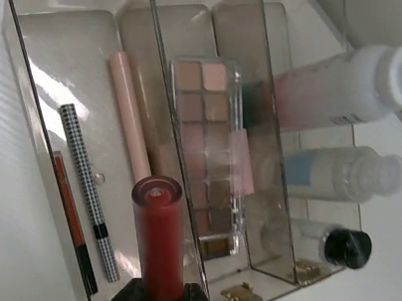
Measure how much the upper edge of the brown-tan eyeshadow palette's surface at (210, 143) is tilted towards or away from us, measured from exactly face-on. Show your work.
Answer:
Normal (right, down, forward): x=0.48, y=-0.02, z=-0.88
Result: away from us by 2°
